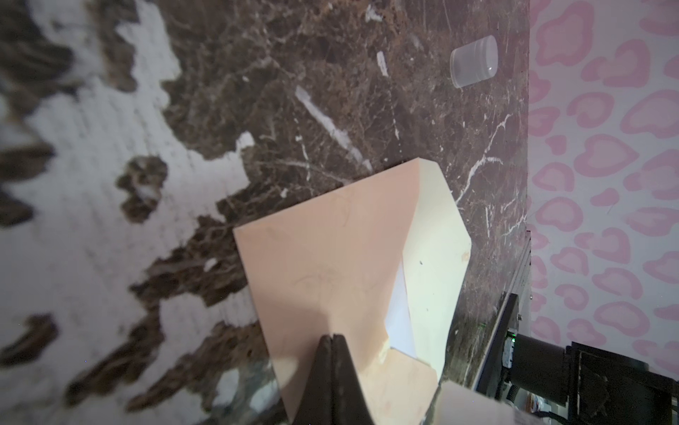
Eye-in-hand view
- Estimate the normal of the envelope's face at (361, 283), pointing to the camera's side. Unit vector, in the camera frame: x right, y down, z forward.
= (0.72, 0.05, -0.69)
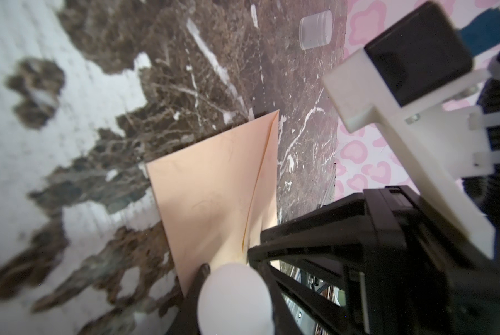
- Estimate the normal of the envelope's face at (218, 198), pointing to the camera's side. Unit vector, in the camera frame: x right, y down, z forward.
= (0.86, 0.12, -0.49)
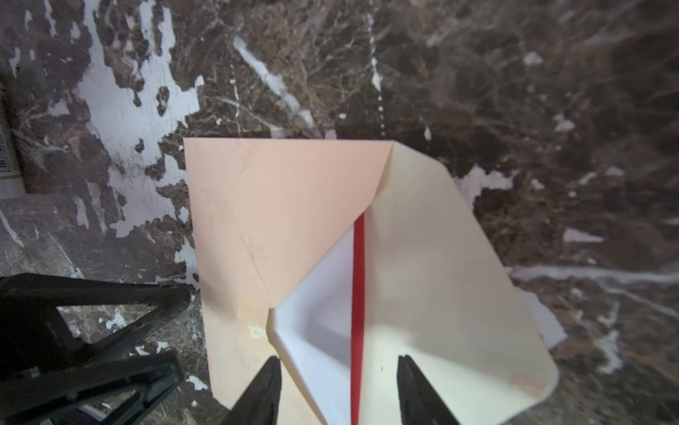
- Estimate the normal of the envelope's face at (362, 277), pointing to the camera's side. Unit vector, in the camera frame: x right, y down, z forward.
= (-0.33, 0.21, -0.92)
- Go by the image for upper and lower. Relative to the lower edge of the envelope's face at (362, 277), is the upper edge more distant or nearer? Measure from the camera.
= nearer
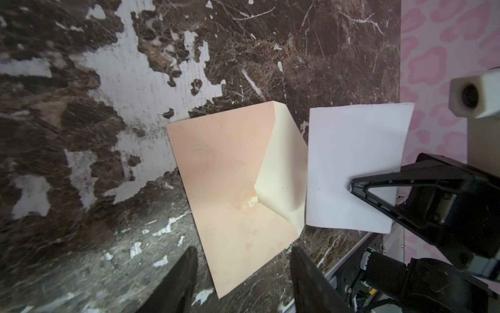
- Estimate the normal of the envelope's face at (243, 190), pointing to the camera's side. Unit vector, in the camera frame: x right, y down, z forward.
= (0.61, 0.07, -0.79)
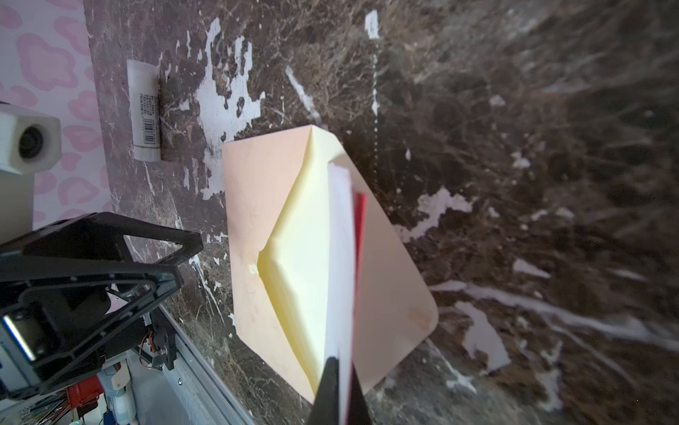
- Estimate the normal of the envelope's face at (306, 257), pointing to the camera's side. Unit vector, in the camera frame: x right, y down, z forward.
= (-0.62, 0.14, -0.77)
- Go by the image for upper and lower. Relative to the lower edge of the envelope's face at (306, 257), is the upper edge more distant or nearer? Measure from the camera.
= nearer
